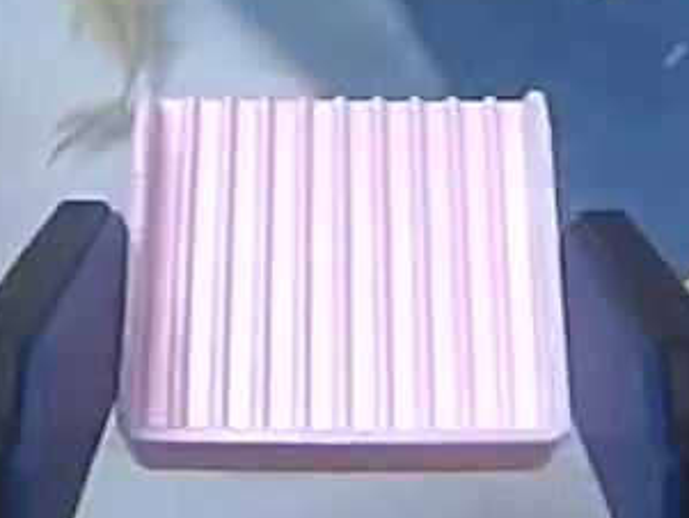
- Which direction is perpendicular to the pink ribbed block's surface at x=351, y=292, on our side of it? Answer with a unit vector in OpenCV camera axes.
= (0.03, -0.44, -0.90)
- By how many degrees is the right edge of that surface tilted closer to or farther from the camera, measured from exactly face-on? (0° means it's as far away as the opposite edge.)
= farther by 2°
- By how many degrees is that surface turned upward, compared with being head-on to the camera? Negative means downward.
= 25
